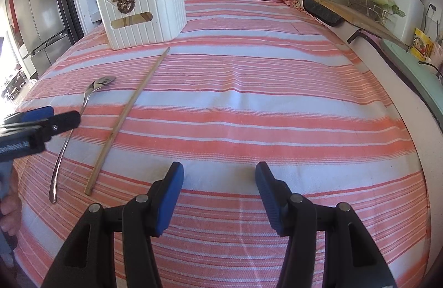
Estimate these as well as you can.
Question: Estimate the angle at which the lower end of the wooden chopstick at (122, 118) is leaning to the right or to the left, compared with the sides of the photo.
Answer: 29 degrees left

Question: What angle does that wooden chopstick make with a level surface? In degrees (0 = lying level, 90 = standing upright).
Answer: 1 degree

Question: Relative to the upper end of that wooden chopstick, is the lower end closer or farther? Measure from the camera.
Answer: Closer

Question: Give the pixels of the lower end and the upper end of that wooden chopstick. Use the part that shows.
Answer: (87, 195) and (170, 47)

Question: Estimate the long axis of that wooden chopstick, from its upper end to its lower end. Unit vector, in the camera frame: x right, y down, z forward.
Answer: x=-0.12, y=0.84, z=-0.53

